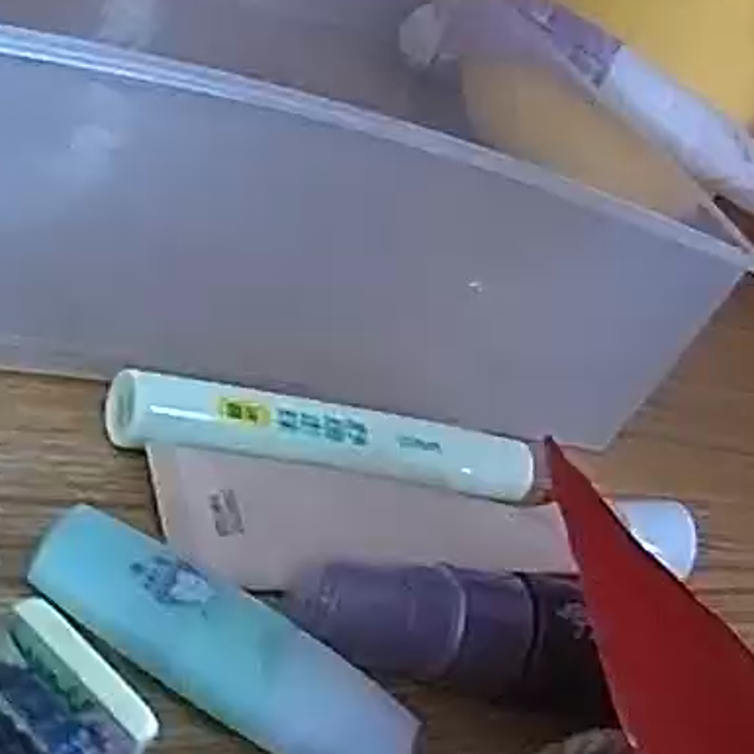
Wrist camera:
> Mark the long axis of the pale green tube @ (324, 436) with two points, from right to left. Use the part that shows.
(540, 476) and (104, 400)
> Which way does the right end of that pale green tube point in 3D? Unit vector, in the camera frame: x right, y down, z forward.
(0.81, 0.15, 0.57)
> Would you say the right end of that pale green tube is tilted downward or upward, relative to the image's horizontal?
downward
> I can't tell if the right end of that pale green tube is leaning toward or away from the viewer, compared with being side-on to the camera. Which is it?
away from the viewer
